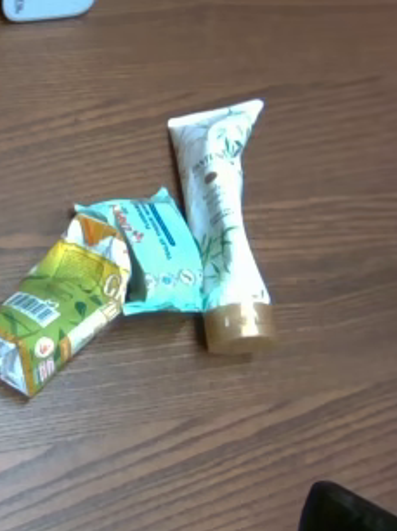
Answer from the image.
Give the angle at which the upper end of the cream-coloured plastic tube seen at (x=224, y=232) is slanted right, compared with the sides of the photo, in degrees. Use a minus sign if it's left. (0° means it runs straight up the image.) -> -11
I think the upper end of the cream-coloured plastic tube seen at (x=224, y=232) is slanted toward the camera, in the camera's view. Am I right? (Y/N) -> N
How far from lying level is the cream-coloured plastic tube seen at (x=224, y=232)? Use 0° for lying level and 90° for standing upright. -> 3 degrees
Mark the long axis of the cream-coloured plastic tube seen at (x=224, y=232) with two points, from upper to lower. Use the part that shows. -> (x=199, y=111) and (x=247, y=352)
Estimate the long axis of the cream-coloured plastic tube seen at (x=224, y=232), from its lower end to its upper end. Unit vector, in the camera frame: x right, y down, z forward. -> x=-0.16, y=-0.90, z=0.39
